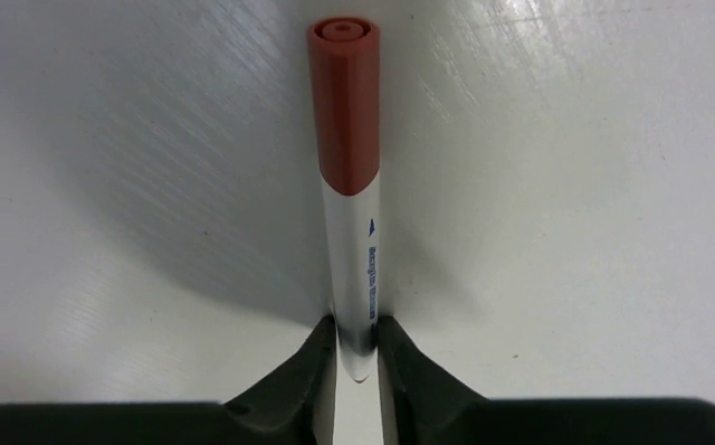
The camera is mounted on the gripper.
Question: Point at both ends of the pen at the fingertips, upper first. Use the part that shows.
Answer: (338, 17) and (362, 380)

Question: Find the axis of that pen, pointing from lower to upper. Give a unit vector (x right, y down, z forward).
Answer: (-0.04, -0.71, -0.70)

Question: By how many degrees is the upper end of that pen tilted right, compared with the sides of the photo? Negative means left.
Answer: -4

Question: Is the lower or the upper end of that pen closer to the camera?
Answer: Upper

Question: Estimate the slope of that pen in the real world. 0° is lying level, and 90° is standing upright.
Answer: 1°

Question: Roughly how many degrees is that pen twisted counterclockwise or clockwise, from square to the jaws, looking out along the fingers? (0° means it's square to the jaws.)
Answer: Counterclockwise by 2°

